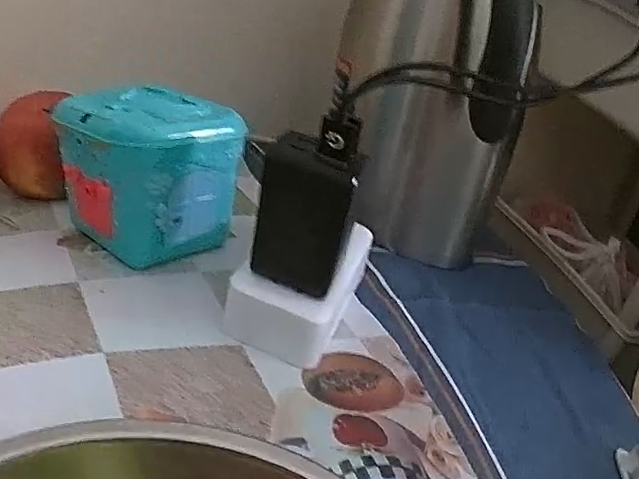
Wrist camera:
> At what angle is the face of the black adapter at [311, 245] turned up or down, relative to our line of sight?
27 degrees down
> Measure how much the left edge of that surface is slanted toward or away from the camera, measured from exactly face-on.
15 degrees away from the camera
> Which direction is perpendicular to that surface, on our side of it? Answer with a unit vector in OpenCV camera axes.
x=-0.22, y=0.43, z=-0.88
